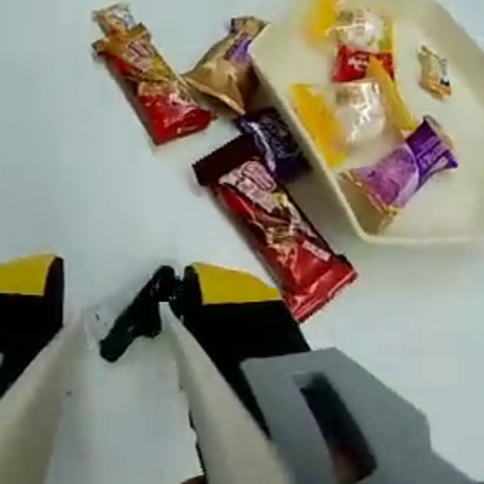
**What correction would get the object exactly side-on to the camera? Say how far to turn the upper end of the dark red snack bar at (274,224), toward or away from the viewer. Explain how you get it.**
Ends: upper (216,147); lower (329,300)
Axis, lower to upper (right, down, forward): x=-0.58, y=-0.81, z=0.06
Result: Turn it 3° toward the viewer.

